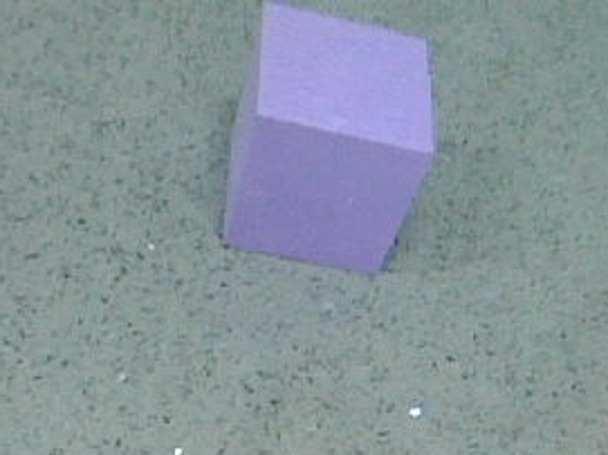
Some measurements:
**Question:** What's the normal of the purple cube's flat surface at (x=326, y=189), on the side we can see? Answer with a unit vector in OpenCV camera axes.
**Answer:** x=-0.02, y=0.70, z=-0.72

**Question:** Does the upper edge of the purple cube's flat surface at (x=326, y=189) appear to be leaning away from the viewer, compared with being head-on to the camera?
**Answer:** no

